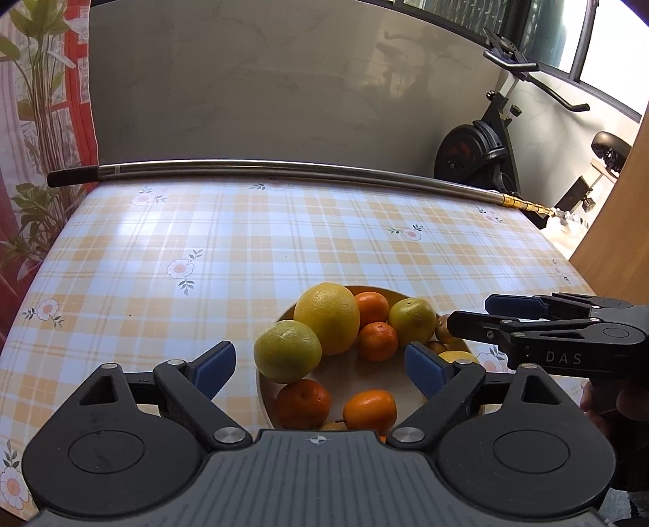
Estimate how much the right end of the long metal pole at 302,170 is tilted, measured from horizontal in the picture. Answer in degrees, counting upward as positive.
-4

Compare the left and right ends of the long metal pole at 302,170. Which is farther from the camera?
the right end

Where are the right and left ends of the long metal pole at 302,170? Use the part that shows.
556,214 and 47,180

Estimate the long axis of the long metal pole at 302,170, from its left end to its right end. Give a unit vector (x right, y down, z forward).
(0.97, 0.01, 0.25)

